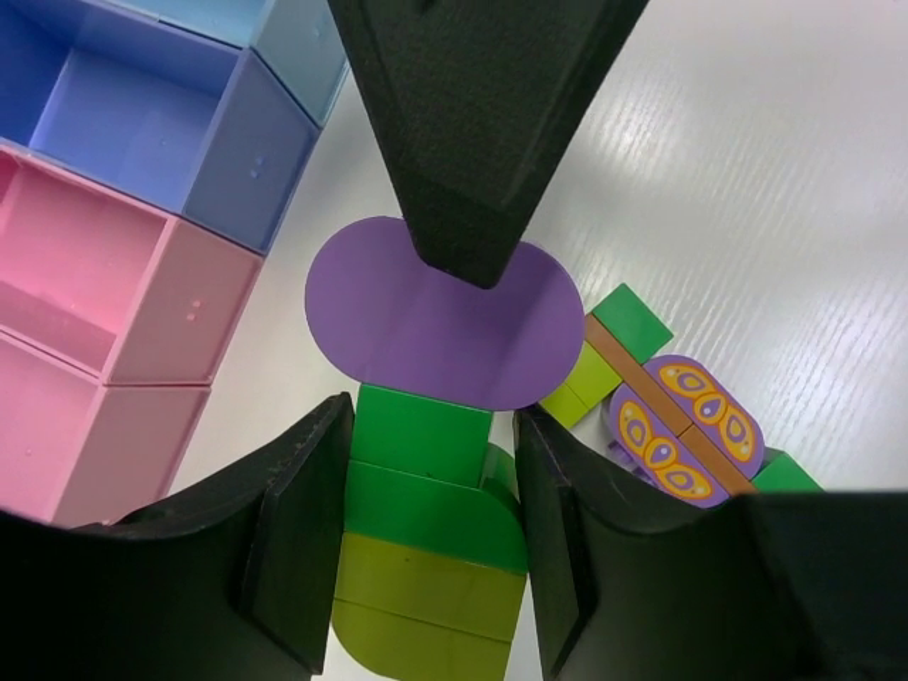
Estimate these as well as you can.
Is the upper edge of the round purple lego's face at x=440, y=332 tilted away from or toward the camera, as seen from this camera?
Toward
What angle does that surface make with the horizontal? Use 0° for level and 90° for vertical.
14 degrees
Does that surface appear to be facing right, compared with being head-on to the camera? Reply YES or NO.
NO
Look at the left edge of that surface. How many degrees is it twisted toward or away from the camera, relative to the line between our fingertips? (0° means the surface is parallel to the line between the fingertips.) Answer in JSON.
{"direction": "away", "degrees": 8}
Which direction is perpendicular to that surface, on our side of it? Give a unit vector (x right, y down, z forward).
x=-0.14, y=0.15, z=-0.98
